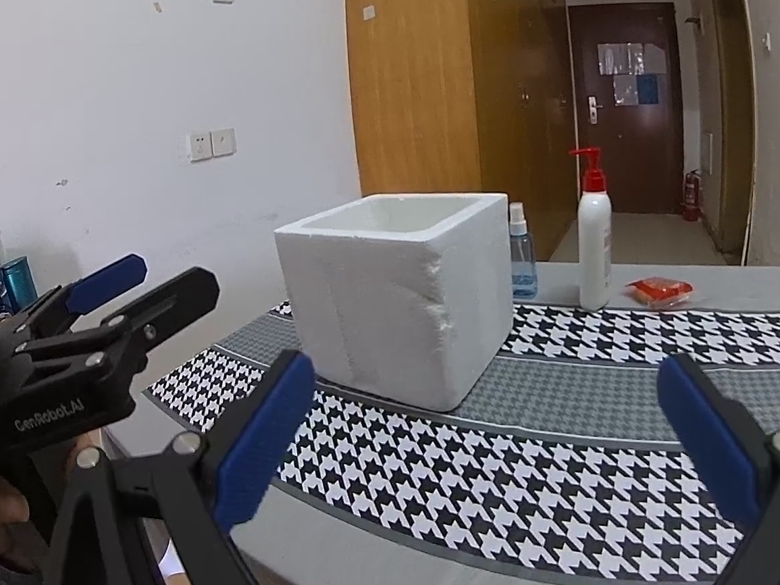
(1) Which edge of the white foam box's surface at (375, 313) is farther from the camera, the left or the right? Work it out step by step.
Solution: Normal (right, down, forward): x=-0.55, y=0.39, z=-0.74
Result: the left edge
